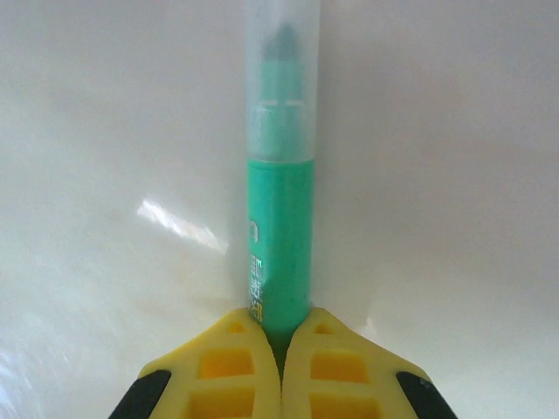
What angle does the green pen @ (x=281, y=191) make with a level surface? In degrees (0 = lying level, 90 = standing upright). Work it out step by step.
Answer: Ends: upper (x=282, y=0); lower (x=281, y=374)
Axis, lower to upper (right, down, forward): x=0.00, y=-0.98, z=-0.19
Up: x=-0.11, y=0.31, z=-0.94
Result: 8°
